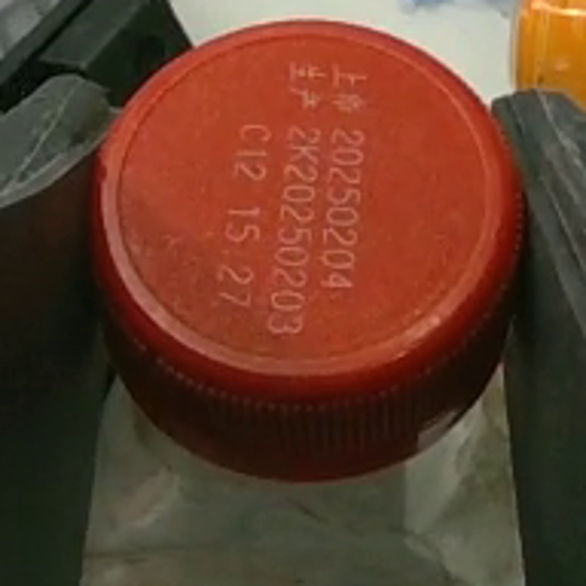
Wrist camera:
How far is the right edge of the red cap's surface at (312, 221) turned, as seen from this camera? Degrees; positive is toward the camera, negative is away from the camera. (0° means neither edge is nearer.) 3
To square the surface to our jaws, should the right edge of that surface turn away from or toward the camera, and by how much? turn it 2 degrees away from the camera
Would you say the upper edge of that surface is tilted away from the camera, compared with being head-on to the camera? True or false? true
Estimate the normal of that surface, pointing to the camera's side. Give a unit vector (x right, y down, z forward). (-0.06, -0.46, -0.89)
